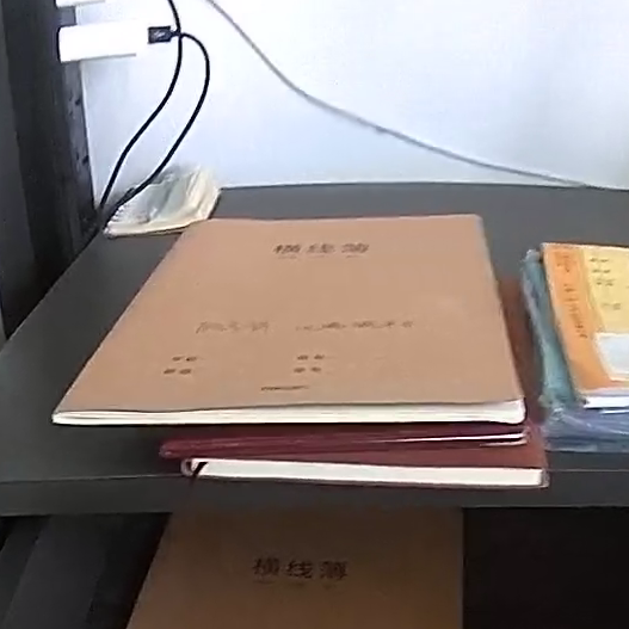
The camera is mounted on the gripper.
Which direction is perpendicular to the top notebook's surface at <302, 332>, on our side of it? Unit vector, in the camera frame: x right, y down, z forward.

x=-0.05, y=-0.93, z=-0.37

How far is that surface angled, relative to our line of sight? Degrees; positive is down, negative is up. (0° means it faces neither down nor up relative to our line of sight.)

-67

